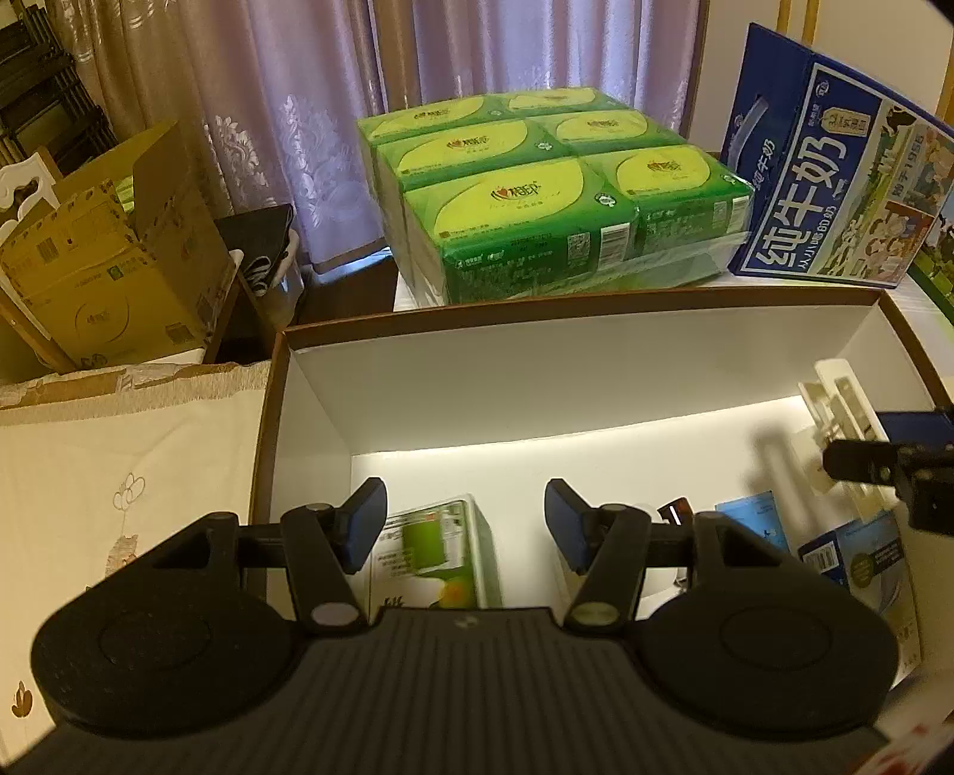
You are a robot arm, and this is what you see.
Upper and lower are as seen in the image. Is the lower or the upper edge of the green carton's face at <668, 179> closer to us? lower
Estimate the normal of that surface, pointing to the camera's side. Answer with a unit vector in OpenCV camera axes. [-0.01, -0.54, -0.84]
